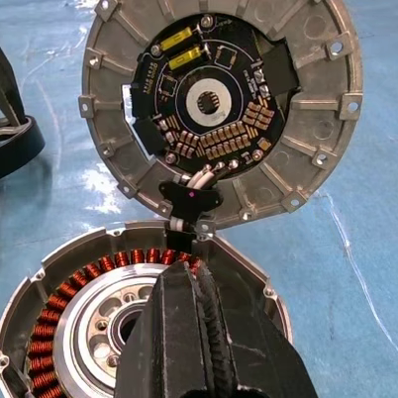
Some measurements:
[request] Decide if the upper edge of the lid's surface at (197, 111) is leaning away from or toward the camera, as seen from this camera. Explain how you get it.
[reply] Normal (right, down, forward): [-0.28, 0.45, -0.85]
Result: toward
